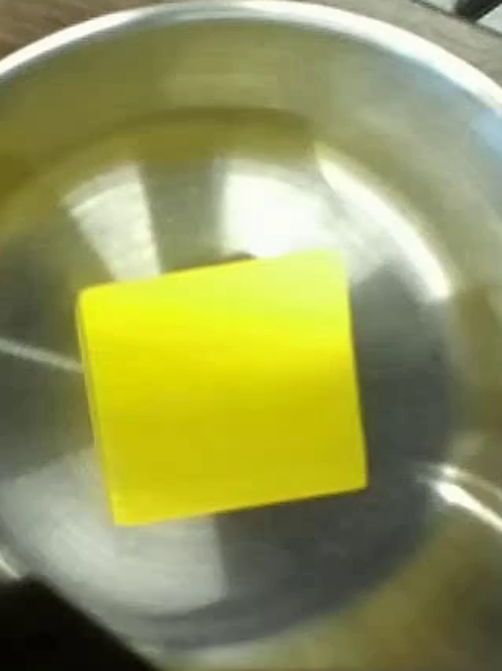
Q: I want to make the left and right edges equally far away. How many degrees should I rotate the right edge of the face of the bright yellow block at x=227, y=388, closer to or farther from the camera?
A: Turn it 6 degrees closer to the camera.
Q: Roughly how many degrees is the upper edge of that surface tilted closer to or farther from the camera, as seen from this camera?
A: 13 degrees closer to the camera.
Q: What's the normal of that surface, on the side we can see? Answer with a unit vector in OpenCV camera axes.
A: [0.12, 0.19, -0.98]
